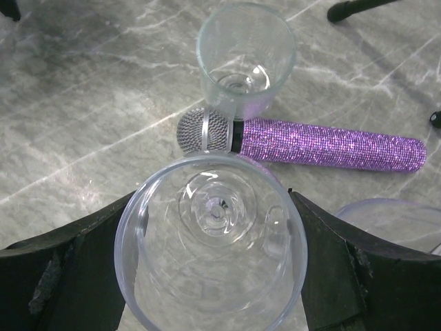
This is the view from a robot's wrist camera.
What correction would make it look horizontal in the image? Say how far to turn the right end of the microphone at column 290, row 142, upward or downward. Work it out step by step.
Ends: right column 425, row 160; left column 177, row 128
Result: Turn it 7° up

